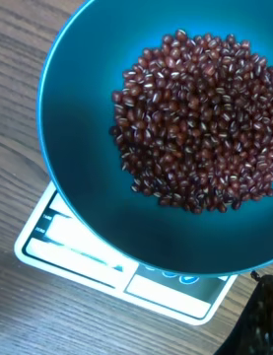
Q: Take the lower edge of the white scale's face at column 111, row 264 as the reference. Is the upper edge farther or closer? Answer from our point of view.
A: Closer
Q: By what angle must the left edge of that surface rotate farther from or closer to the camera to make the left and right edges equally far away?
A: Turn it 13° closer to the camera
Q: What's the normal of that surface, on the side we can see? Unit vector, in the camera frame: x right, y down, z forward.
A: [-0.18, 0.14, -0.97]
